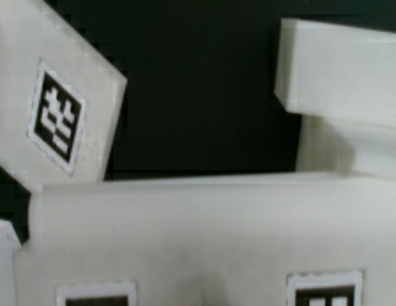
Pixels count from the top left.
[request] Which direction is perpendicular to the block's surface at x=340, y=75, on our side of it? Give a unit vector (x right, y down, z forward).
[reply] [-0.09, 0.24, -0.97]
